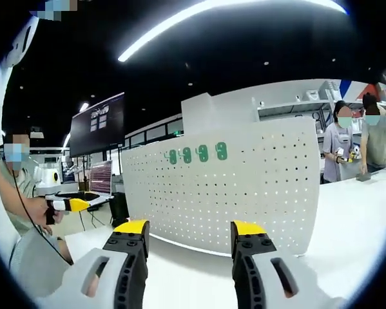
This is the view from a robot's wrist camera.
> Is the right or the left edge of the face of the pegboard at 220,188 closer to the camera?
Right
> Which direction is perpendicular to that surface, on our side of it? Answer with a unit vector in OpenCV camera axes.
x=-0.50, y=0.01, z=-0.87
